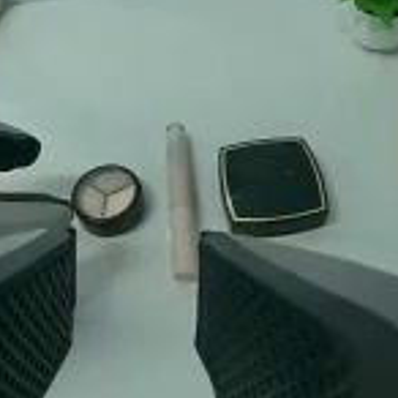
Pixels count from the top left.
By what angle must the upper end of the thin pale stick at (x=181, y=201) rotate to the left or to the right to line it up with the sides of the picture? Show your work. Ends: upper (x=177, y=123); lower (x=186, y=282)
Result: Turn it 3° to the right.
